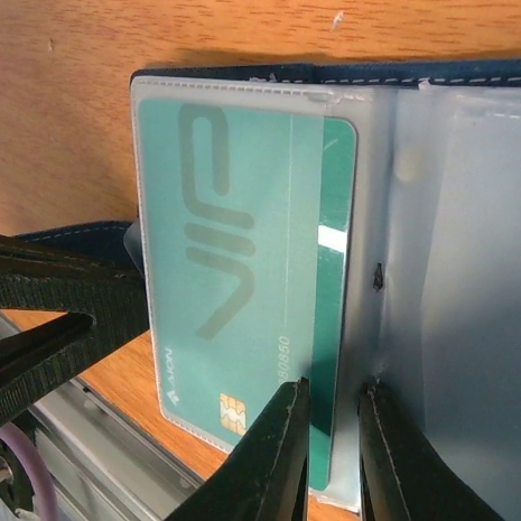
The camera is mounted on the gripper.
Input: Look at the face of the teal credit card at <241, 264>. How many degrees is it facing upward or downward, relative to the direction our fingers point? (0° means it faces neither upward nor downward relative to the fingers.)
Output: 8 degrees upward
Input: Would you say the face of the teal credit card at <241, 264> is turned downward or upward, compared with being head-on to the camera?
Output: Downward
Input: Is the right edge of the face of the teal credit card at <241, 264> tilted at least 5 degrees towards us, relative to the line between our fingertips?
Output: Yep
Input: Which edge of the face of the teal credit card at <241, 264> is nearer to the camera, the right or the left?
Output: The right edge
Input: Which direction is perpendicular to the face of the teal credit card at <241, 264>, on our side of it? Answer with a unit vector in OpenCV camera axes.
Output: x=-0.61, y=0.29, z=-0.74
